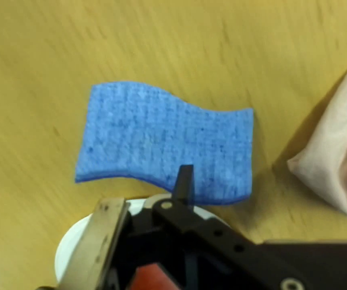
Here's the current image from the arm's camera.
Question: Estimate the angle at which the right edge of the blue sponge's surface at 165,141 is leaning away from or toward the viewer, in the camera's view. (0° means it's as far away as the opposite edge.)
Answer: 3° away from the viewer

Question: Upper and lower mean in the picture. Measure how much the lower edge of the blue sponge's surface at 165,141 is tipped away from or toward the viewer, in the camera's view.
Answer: 15° toward the viewer

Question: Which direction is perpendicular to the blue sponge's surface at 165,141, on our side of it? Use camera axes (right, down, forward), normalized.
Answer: (0.08, -0.25, -0.97)

